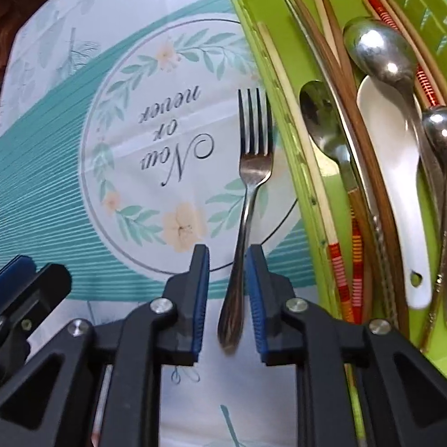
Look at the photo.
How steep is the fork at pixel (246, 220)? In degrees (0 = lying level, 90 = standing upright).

1 degree.

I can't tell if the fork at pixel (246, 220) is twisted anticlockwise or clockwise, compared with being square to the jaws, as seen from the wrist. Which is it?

Clockwise.

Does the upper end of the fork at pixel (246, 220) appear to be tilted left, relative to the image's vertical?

No.

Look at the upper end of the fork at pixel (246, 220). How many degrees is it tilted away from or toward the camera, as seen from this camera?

4 degrees toward the camera.

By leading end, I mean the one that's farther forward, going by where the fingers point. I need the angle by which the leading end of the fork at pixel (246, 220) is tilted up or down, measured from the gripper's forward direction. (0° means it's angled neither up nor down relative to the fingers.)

71 degrees up.

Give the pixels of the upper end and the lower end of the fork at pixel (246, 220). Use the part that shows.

(263, 89) and (224, 350)

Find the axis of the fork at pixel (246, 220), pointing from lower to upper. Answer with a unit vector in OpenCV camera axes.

x=0.15, y=-0.99, z=-0.07

